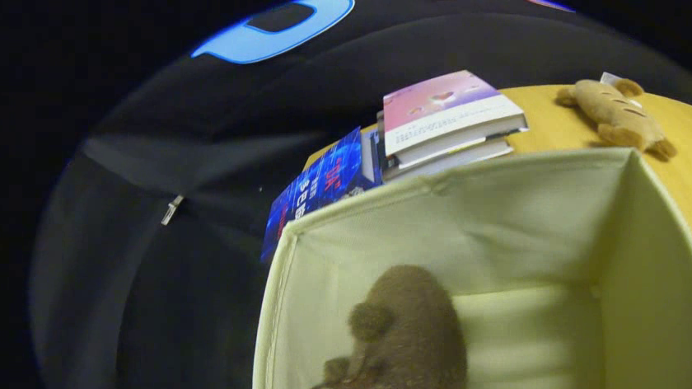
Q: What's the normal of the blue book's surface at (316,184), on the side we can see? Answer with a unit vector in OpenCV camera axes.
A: [-0.69, -0.53, -0.49]
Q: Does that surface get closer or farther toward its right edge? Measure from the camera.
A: Closer.
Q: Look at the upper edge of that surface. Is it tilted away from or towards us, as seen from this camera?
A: Away.
